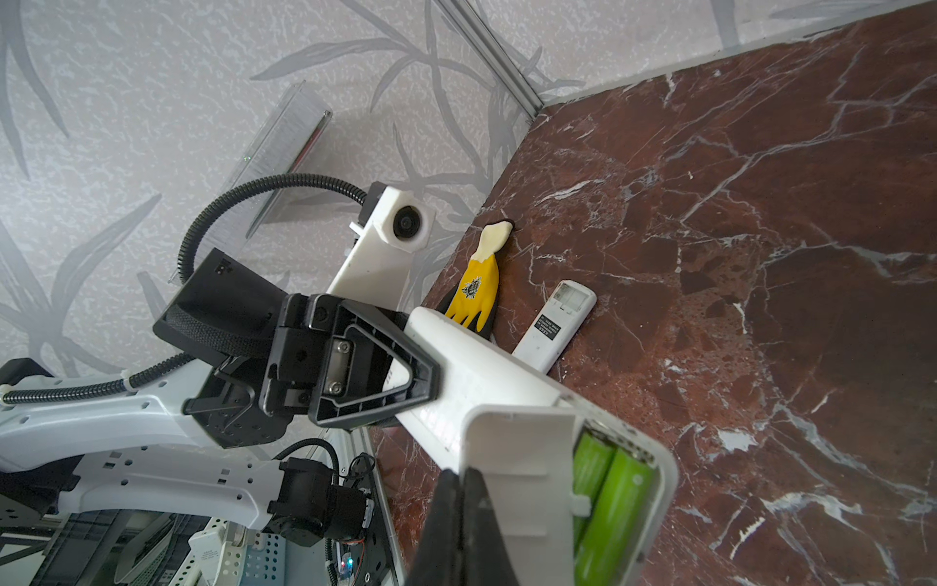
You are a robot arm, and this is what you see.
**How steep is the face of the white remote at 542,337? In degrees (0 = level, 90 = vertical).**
2 degrees

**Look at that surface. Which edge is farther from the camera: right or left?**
left

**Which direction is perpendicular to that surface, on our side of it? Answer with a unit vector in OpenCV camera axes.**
[-0.70, -0.46, -0.55]

